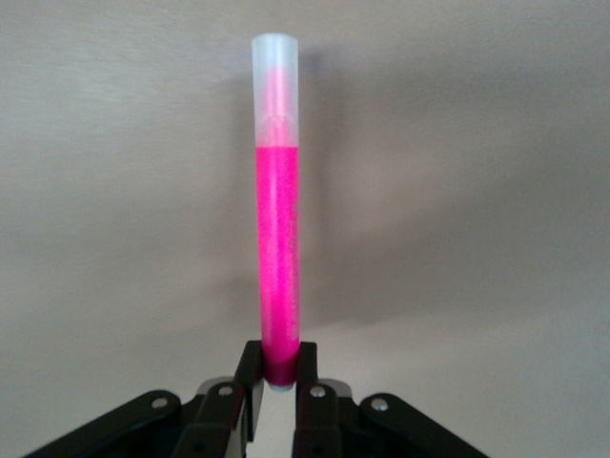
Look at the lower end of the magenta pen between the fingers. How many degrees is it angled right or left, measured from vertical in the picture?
right by 2 deg
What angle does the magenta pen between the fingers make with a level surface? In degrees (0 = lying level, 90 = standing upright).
11 deg
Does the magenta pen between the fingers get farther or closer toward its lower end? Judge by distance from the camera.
farther
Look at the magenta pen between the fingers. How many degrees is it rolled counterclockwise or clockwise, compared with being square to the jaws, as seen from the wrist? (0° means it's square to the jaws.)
0 deg
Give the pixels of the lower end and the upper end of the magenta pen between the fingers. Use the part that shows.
<284, 389> and <272, 33>
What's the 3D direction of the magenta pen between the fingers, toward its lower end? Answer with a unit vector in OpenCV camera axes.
[0.02, 0.98, 0.18]
